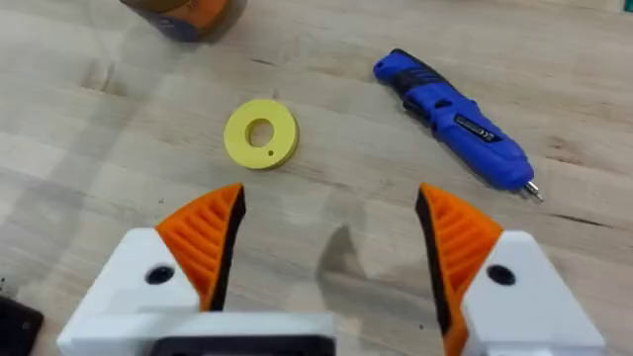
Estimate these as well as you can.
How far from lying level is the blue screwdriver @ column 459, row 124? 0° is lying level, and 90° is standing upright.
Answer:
2°
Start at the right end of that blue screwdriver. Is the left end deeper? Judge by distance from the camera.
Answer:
yep
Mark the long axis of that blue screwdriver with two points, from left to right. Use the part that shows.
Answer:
column 384, row 54 and column 541, row 201
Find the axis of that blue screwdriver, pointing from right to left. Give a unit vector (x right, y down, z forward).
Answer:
[-0.62, -0.73, 0.29]
